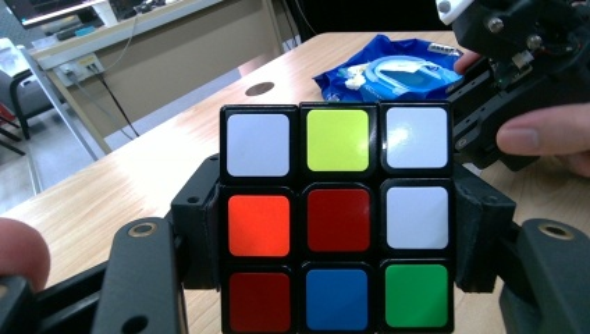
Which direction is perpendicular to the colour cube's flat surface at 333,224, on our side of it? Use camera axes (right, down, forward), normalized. [-0.04, -0.04, -1.00]
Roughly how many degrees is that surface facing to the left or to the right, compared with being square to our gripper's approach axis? left by 2°
